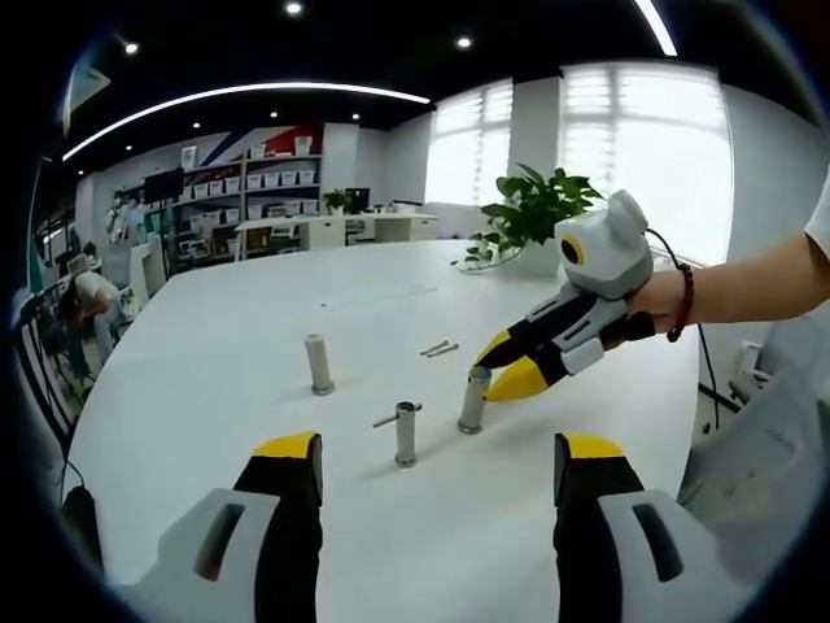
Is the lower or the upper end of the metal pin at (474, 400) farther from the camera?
Lower.

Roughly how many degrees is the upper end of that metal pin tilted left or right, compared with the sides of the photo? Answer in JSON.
{"direction": "right", "degrees": 12}

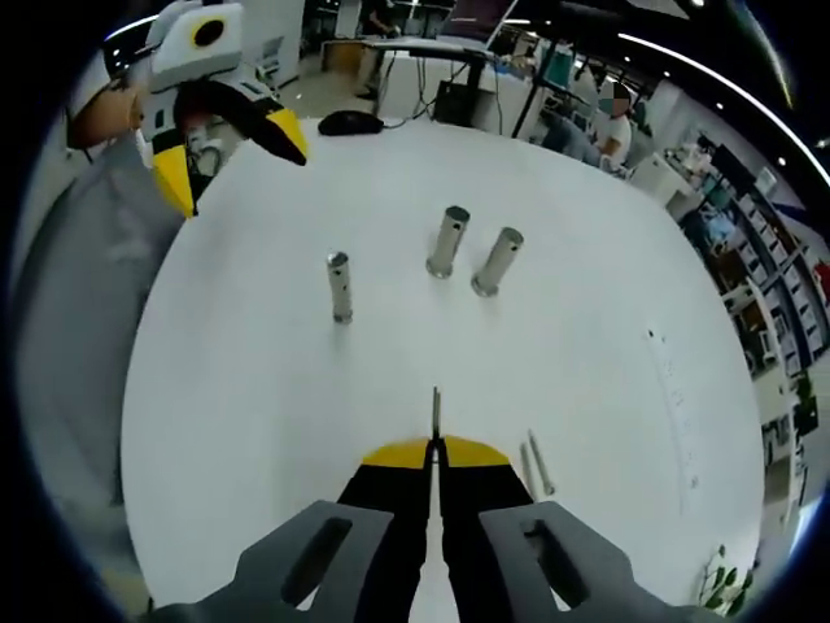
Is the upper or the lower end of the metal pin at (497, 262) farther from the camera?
Lower.

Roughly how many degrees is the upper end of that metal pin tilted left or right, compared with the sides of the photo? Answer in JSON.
{"direction": "right", "degrees": 30}

